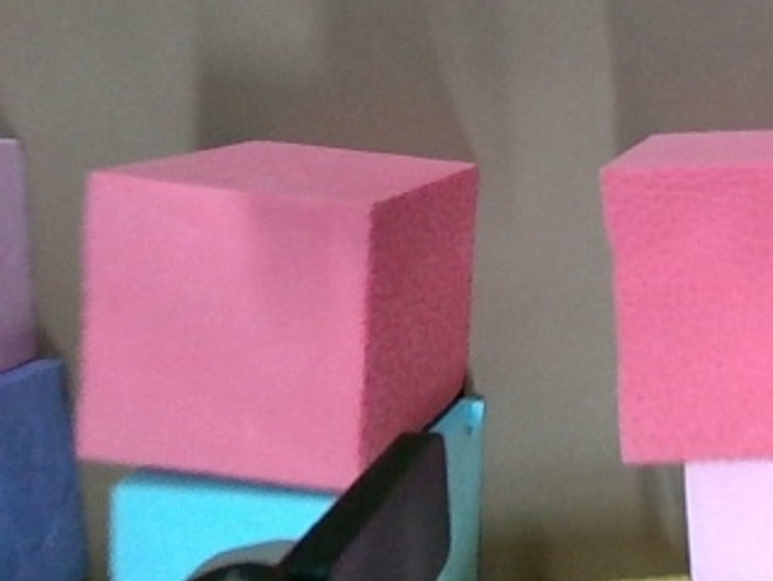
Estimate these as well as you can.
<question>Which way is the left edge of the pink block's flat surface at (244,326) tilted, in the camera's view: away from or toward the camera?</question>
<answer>Away.</answer>
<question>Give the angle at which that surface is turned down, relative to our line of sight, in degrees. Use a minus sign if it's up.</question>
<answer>18</answer>
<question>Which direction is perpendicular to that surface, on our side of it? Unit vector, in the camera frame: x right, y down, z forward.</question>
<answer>x=-0.40, y=0.25, z=-0.88</answer>
